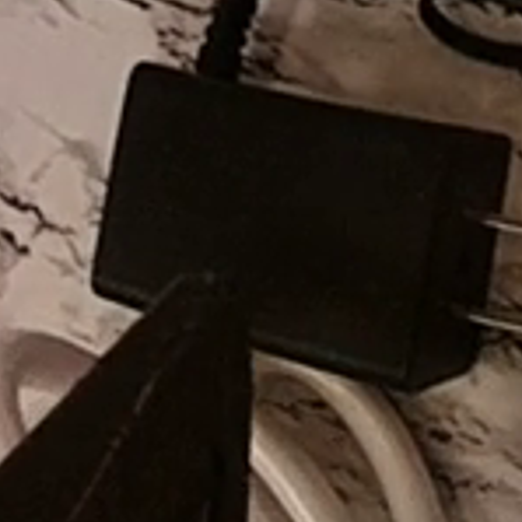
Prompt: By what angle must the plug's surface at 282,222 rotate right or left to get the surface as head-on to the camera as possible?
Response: turn it right by 29°

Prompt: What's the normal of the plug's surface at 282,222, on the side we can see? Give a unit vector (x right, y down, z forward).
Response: (-0.50, 0.02, -0.86)

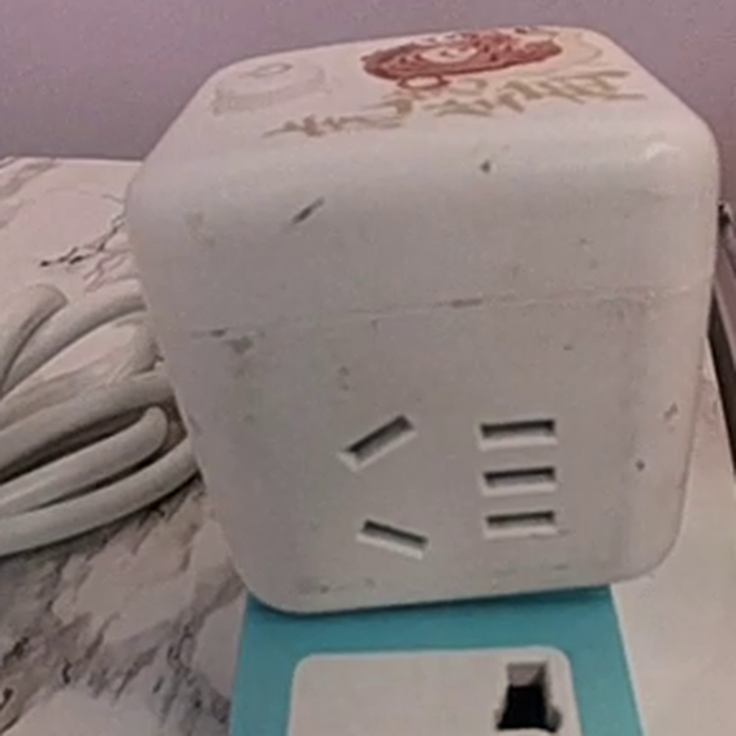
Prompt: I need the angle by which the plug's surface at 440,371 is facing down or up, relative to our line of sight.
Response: down by 26°

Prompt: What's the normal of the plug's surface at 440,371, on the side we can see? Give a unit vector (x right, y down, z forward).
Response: (-0.02, 0.43, -0.90)

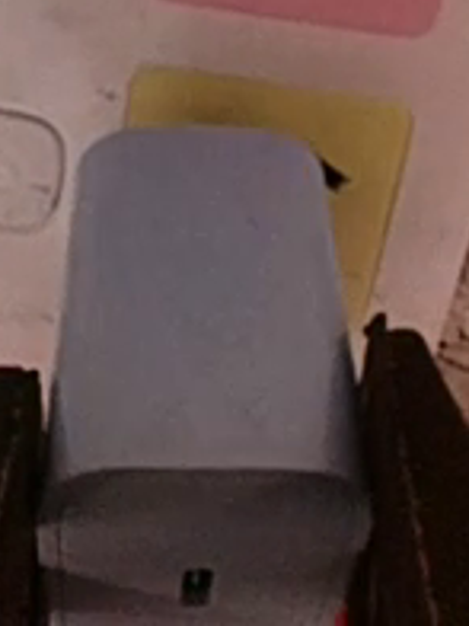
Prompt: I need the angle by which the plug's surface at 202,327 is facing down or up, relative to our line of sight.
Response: up by 43°

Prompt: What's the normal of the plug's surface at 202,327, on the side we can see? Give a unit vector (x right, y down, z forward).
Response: (0.08, -0.68, -0.72)

